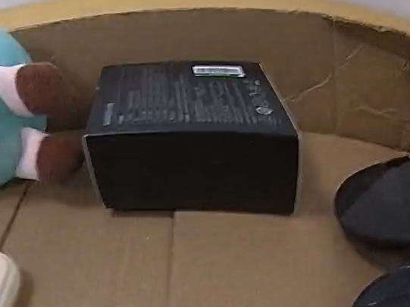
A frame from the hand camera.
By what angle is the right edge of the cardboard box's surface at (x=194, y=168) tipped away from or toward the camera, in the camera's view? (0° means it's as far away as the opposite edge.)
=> Away from the camera by 3°.
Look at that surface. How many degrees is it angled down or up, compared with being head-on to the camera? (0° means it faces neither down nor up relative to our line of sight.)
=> Down by 31°.
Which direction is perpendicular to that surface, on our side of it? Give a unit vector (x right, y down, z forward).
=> (0.06, 0.49, -0.87)
